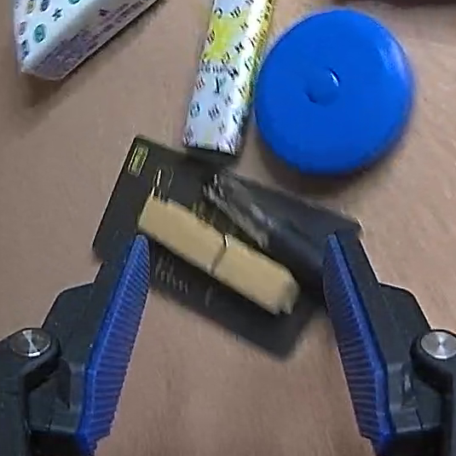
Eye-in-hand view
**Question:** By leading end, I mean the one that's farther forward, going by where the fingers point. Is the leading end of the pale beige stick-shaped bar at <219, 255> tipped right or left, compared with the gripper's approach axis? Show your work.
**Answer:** Ends: left <143, 204>; right <296, 304>
Axis, right to left (right, down, forward): x=-0.74, y=-0.47, z=0.48
Fingers: x=0.01, y=-0.47, z=0.88
Result: Left.

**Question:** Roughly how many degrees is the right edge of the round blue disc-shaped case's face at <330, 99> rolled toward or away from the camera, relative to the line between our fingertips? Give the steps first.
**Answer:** Normal (right, down, forward): x=-0.56, y=-0.03, z=-0.83
Line between the fingertips: x=1.00, y=0.00, z=-0.01
Result: Toward by 33 degrees.

